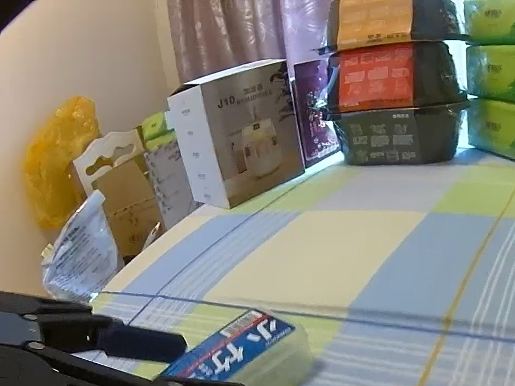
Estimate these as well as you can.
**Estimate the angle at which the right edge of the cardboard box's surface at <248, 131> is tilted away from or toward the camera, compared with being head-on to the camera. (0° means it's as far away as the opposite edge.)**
Away from the camera by 28°.

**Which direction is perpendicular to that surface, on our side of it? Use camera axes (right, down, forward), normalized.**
[0.50, 0.11, -0.86]

